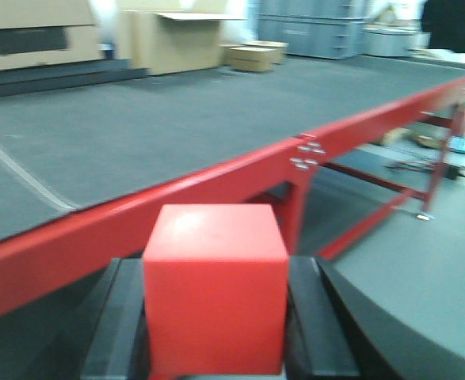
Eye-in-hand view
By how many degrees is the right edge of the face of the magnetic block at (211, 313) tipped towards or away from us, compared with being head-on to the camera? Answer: away from us by 2°
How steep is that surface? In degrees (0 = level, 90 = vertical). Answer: 90°
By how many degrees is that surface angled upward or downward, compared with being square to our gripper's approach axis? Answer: downward by 4°
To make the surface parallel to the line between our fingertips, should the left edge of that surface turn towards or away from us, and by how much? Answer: turn it away from us by 1°
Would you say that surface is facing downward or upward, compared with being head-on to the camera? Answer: downward
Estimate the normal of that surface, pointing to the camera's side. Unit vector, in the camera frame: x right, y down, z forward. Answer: x=0.08, y=0.46, z=-0.89
